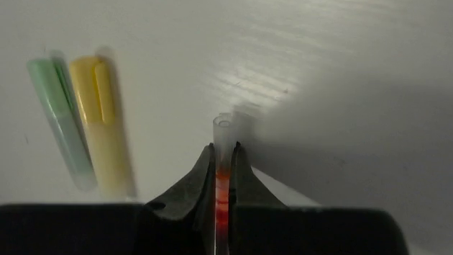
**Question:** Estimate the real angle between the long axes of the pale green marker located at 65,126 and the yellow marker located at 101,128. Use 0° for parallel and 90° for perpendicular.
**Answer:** 7 degrees

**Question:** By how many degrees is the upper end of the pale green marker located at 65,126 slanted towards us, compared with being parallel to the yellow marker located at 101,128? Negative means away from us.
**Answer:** -7

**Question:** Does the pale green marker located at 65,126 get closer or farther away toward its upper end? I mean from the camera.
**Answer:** Closer

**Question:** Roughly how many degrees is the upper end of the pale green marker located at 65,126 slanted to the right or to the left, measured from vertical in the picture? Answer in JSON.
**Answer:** {"direction": "left", "degrees": 19}

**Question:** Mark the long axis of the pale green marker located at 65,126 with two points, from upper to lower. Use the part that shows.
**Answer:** 42,58 and 87,189

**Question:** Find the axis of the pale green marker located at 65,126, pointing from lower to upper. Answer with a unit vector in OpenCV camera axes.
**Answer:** x=-0.08, y=-0.90, z=-0.43

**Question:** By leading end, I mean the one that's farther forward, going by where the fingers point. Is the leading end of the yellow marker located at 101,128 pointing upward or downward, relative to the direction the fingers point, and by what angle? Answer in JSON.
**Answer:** {"direction": "up", "degrees": 69}

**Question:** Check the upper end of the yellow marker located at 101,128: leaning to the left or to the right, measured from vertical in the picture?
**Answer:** Left

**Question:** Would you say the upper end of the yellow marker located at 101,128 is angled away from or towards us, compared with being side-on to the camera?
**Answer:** Towards

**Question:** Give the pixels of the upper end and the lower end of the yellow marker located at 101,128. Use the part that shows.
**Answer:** 84,57 and 118,197

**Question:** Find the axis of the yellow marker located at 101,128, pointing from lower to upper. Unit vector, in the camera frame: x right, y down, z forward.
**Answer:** x=0.00, y=-0.86, z=-0.51

